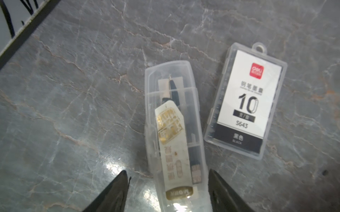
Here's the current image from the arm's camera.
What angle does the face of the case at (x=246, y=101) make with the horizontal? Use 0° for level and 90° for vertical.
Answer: 2°.
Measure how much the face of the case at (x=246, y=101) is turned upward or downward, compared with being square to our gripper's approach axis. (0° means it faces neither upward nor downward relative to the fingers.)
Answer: 28° up.
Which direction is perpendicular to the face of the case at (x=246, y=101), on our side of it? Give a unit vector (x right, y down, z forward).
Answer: [0.05, -0.04, -1.00]
